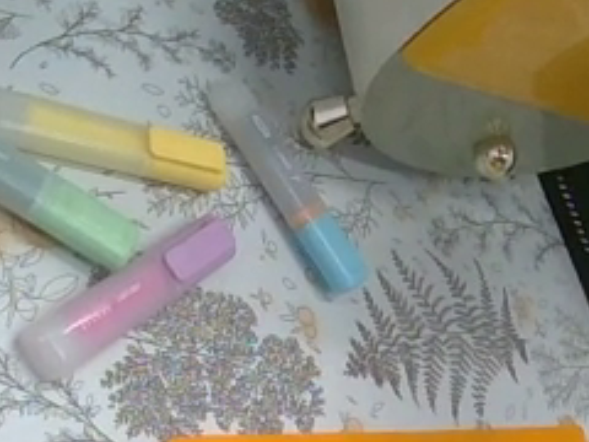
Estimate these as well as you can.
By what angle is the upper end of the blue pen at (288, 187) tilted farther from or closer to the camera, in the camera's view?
farther from the camera by 2°
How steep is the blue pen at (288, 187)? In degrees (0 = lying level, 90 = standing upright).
1°
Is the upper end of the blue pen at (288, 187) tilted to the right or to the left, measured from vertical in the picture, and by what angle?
to the left by 32°
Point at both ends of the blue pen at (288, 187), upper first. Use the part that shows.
(220, 79) and (353, 290)
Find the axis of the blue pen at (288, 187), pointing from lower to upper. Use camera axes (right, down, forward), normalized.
(-0.54, -0.84, 0.01)
